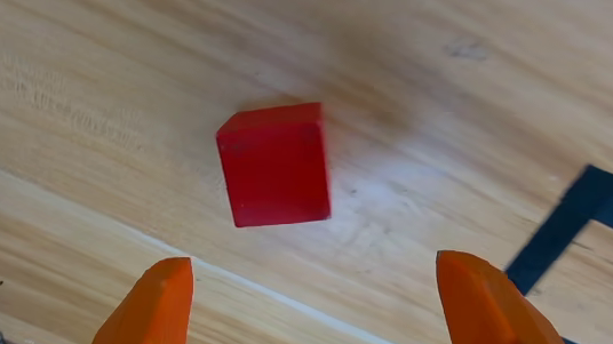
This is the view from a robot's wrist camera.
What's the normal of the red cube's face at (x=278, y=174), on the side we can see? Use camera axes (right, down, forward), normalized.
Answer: [-0.06, 0.33, -0.94]
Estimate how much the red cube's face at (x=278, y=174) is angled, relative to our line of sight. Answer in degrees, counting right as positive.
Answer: -7
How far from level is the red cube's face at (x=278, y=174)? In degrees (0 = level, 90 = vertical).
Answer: 3°
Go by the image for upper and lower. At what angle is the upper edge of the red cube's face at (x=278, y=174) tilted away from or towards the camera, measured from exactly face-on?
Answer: Towards by 20°
